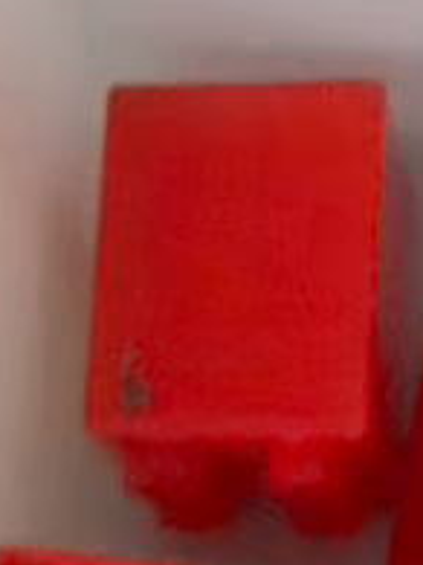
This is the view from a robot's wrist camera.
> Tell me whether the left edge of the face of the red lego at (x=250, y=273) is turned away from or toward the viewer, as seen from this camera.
away
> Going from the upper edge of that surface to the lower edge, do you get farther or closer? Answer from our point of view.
closer
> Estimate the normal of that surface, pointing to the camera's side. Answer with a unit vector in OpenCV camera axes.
x=-0.20, y=-0.33, z=-0.92
